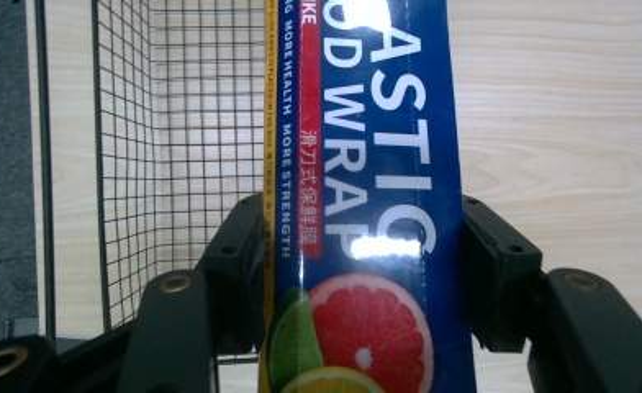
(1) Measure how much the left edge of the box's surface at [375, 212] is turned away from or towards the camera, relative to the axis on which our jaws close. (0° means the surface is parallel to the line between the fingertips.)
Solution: 8 degrees towards the camera.
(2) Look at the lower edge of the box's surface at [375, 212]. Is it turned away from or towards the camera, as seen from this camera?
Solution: Towards the camera.
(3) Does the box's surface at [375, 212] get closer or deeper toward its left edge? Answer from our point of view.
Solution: Closer.
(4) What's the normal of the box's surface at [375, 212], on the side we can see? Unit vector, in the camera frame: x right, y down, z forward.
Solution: [0.13, -0.20, -0.97]
